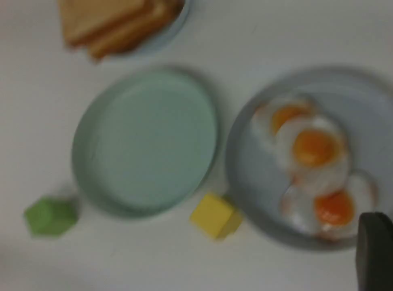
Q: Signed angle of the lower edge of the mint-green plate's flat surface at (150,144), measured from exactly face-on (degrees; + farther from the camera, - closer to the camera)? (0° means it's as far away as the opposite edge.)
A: -19
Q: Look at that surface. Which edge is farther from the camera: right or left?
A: Left.
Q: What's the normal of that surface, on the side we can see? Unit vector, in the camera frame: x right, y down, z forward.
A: [-0.46, -0.26, -0.85]
